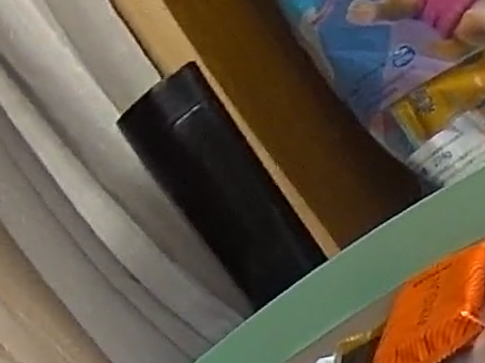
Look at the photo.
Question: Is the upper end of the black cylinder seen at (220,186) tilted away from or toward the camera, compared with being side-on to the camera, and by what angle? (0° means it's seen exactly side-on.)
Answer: Toward by 4°

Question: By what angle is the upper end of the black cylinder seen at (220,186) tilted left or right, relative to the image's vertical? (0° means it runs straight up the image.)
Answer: Left by 34°

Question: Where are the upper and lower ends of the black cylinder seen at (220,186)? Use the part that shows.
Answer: (154,86) and (291,286)

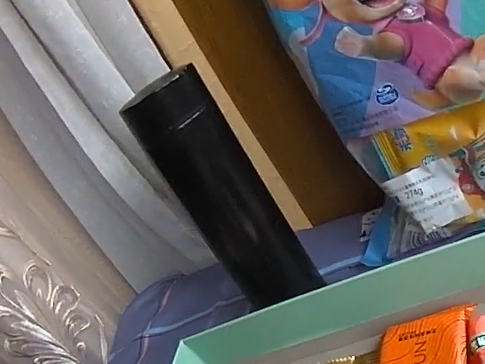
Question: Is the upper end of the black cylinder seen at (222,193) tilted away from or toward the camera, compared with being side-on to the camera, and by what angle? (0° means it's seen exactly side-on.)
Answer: Toward by 20°

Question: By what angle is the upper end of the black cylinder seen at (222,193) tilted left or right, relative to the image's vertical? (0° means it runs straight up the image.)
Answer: Left by 31°

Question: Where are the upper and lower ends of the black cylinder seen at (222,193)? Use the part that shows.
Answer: (155,80) and (293,305)

